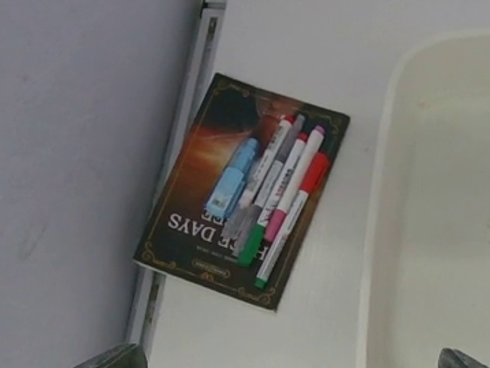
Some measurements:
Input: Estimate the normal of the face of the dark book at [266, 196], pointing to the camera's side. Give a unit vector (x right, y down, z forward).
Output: [-0.21, -0.39, -0.90]
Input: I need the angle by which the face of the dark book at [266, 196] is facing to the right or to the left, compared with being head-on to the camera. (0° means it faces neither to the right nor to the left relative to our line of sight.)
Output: left by 11°
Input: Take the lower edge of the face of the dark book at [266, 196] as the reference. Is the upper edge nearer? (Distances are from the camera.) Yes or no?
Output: no
